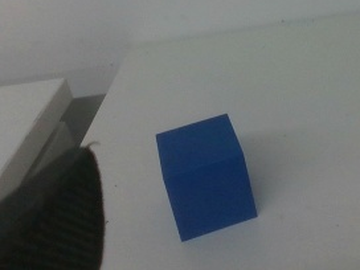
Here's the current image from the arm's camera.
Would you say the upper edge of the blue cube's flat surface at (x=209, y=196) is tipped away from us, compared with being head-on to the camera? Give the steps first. Normal (right, down, forward): (0.13, 0.59, -0.80)
Result: nope
